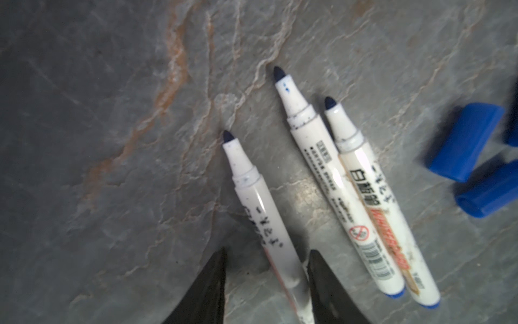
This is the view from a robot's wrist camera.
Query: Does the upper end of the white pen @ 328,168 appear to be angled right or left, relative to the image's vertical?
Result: left
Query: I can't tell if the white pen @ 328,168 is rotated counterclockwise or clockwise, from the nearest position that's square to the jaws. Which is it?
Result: counterclockwise
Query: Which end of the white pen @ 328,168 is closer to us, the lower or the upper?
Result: the upper end
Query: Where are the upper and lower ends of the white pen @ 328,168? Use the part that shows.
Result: 275,66 and 396,297
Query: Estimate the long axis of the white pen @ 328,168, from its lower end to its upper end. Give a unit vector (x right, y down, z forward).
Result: [-0.53, -0.82, -0.21]
